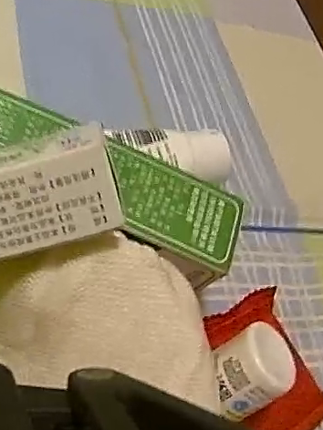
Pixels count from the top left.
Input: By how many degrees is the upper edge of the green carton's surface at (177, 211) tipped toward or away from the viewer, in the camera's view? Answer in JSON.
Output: {"direction": "away", "degrees": 25}
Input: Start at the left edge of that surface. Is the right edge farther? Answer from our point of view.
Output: Yes.
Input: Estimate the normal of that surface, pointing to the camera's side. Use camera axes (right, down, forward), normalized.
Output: [0.41, -0.37, -0.83]
